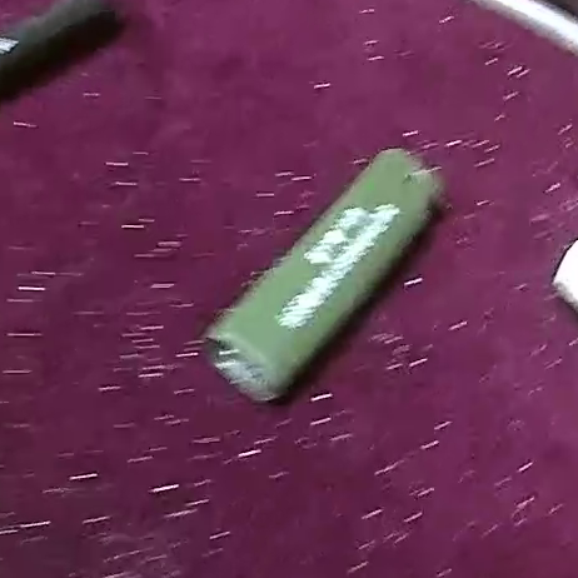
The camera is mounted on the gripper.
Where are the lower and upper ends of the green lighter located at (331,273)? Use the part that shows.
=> (229,379) and (426,162)
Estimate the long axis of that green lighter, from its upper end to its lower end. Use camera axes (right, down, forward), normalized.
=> (-0.62, 0.59, -0.52)
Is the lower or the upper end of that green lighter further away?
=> upper
